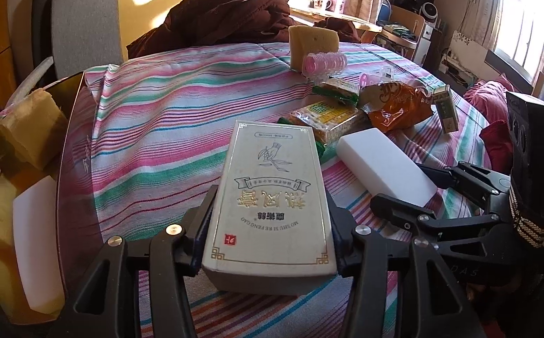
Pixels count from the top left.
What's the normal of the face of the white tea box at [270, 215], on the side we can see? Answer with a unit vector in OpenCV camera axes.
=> x=0.06, y=-0.65, z=-0.76
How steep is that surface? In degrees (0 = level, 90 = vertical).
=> 4°
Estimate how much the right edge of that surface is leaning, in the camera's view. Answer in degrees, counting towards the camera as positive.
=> -3
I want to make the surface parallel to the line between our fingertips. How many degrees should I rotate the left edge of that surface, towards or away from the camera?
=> turn it away from the camera by 2°
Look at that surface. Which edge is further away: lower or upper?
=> upper
